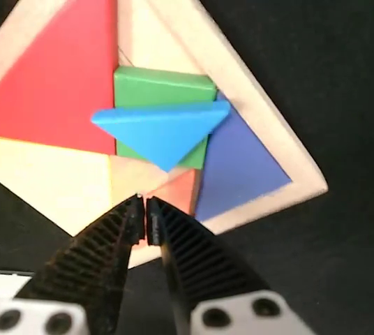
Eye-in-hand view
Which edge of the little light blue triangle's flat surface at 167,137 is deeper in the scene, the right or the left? left
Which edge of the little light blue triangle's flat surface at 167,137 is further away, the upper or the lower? lower
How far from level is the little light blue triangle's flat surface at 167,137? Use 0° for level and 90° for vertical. 3°
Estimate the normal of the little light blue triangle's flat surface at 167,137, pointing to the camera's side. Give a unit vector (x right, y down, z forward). (-0.09, 0.66, -0.75)
